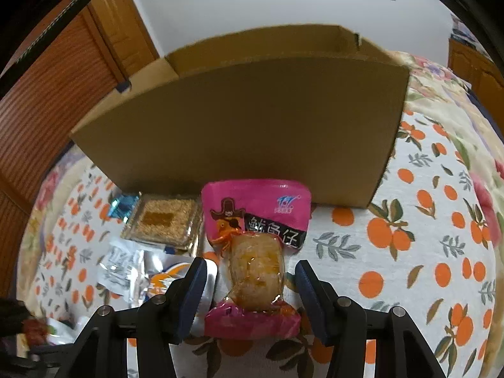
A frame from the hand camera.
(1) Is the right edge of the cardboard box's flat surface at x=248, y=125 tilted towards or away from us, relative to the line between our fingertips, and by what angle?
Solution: Towards by 12 degrees
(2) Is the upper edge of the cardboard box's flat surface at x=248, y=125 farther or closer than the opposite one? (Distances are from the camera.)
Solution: Closer
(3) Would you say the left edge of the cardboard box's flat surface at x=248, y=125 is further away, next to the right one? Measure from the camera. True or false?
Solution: True
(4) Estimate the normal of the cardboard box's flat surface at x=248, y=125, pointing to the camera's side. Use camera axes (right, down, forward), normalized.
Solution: x=-0.20, y=0.81, z=-0.55
